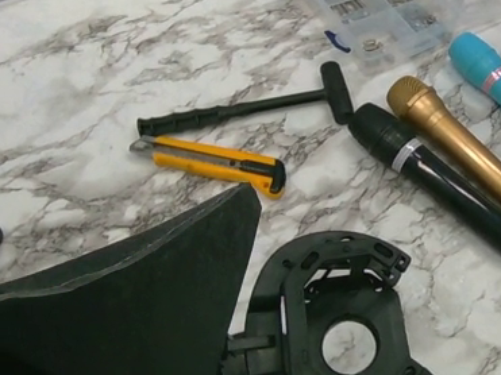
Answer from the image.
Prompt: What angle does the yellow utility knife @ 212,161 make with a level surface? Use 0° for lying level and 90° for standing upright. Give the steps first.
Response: Ends: left 131,143; right 287,177
Axis, right to left (right, down, forward): [-0.93, -0.22, 0.30]
Up: [-0.12, -0.48, -0.87]
Result: 2 deg

